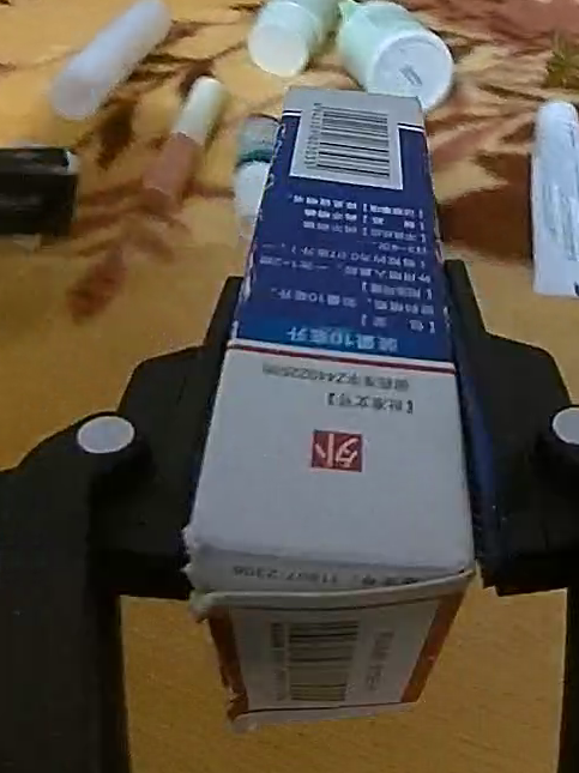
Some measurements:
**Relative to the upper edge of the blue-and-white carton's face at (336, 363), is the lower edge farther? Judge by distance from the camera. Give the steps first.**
Normal (right, down, forward): [0.06, -0.63, -0.77]
Result: no

